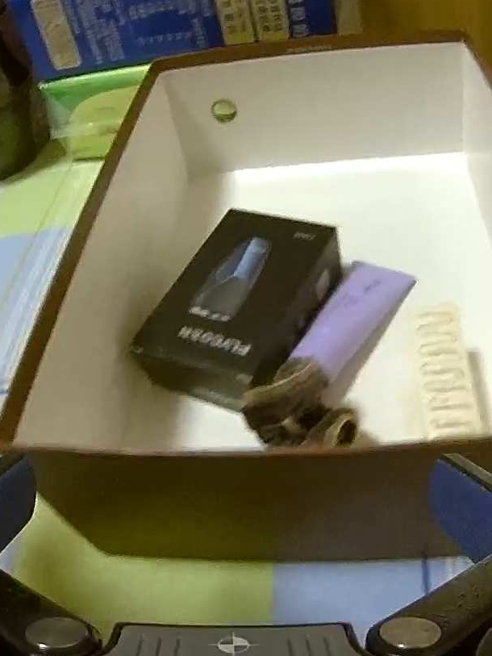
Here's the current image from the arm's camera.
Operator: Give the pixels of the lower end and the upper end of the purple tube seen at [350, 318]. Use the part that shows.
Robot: [306, 375] and [394, 260]
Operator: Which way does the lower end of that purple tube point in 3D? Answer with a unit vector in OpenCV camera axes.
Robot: [-0.55, 0.57, -0.61]
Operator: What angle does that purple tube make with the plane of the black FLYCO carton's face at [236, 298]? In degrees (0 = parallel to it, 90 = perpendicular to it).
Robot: 10°
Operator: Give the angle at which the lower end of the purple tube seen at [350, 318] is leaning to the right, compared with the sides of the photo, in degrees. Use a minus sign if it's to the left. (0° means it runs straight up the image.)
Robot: -37
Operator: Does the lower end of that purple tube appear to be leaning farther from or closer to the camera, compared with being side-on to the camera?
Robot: closer
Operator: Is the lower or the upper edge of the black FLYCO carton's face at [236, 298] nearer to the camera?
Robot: lower
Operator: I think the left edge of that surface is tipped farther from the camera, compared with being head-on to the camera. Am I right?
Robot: yes
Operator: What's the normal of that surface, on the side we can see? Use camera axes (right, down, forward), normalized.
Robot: [-0.18, -0.65, -0.74]
